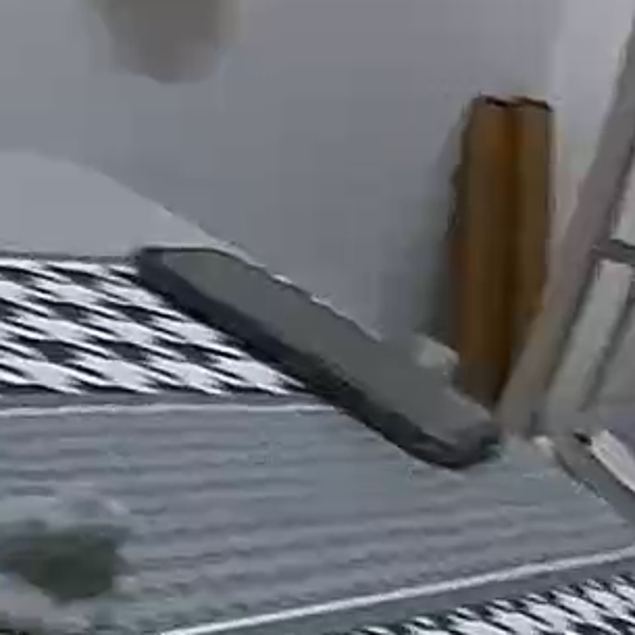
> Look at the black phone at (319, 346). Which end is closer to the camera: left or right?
the right end
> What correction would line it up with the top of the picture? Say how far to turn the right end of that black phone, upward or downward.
turn it 33 degrees upward
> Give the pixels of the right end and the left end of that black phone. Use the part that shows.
(489, 462) and (143, 241)
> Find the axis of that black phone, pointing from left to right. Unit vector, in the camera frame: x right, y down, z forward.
x=0.78, y=0.44, z=-0.45
